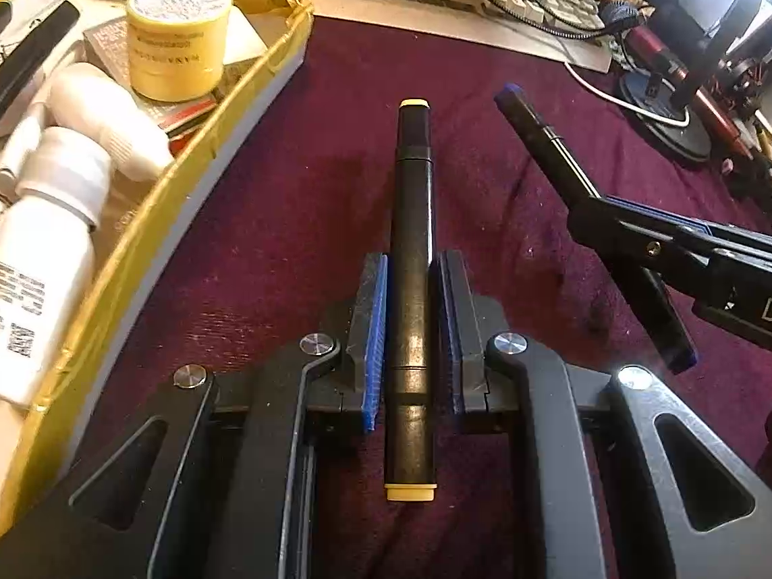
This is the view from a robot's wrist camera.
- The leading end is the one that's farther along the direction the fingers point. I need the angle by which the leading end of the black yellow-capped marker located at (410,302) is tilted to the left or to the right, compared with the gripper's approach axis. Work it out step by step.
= Ends: upper (412,98); lower (407,502)
Axis, lower to upper (right, down, forward): [0.04, -0.90, 0.44]
Fingers: [0.03, -0.55, 0.83]
Result: 1 degree to the right
